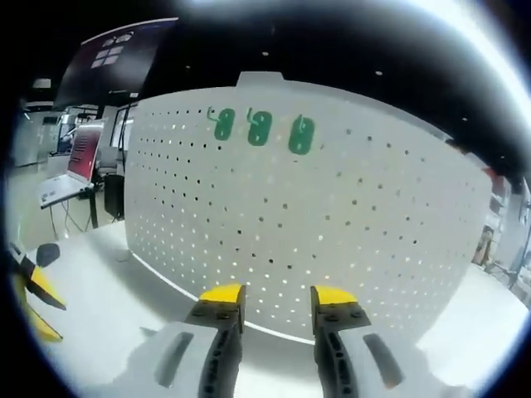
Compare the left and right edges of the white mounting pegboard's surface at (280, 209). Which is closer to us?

The right edge.

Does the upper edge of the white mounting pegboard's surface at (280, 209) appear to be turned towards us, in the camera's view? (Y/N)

Y

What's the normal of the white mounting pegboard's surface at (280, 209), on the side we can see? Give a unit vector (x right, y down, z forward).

x=-0.30, y=0.13, z=-0.95

